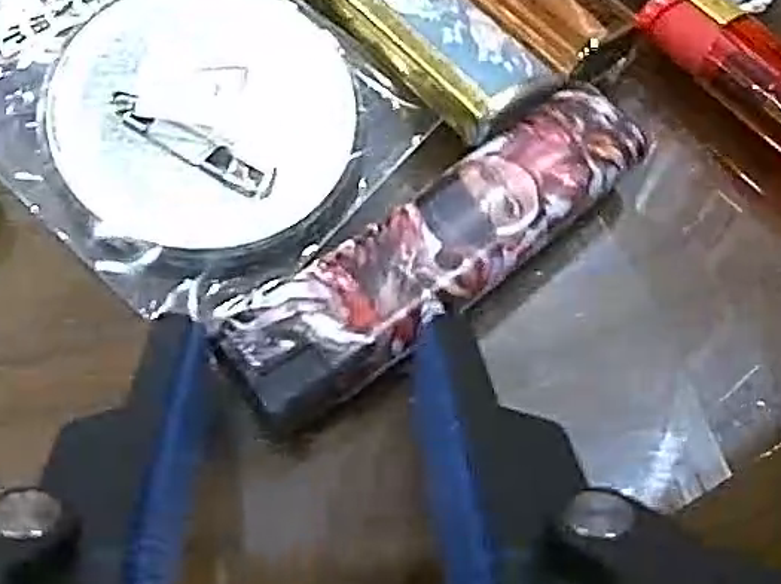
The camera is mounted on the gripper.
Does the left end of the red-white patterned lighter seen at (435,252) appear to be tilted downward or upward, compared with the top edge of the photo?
down

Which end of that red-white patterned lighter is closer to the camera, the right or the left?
left

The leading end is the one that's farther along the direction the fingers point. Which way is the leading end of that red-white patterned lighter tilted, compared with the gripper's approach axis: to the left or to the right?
right

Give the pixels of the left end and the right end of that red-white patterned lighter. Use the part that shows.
(240,392) and (625,105)

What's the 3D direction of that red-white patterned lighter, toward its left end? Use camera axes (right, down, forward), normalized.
(-0.76, 0.56, -0.33)

